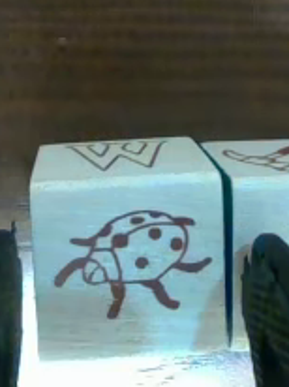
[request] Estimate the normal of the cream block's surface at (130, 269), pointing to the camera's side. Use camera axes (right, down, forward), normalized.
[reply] (0.11, 0.25, -0.96)
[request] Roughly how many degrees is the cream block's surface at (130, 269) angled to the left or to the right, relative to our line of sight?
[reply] to the right by 5 degrees
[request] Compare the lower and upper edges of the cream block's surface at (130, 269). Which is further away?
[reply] the lower edge
